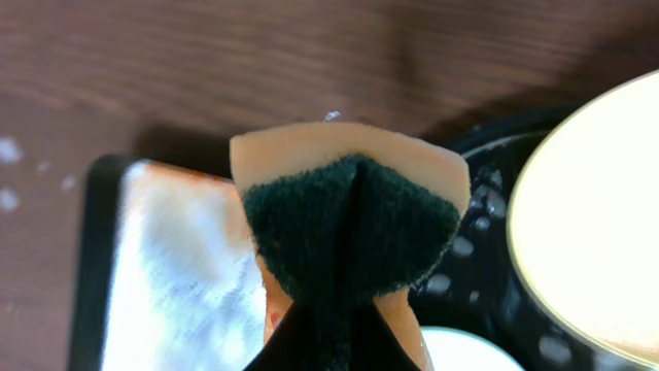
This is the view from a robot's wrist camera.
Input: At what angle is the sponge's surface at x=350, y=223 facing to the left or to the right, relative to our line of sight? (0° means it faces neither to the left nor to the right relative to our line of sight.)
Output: 12° to the right
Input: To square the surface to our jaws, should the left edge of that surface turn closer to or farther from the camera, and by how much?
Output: Turn it 8° farther from the camera
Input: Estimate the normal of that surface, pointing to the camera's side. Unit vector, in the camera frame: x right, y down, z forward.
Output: x=0.14, y=-0.12, z=-0.98
